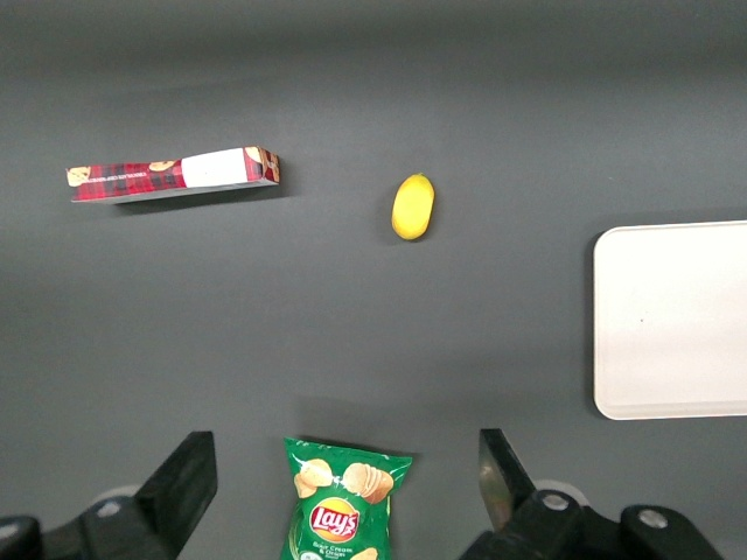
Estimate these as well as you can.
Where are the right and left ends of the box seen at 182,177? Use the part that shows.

279,166 and 69,189

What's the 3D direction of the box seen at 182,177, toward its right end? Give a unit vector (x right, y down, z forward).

(0.99, -0.10, -0.03)

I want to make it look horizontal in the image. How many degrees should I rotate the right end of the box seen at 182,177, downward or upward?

Turn it 6° downward

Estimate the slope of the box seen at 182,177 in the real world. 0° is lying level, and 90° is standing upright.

1°

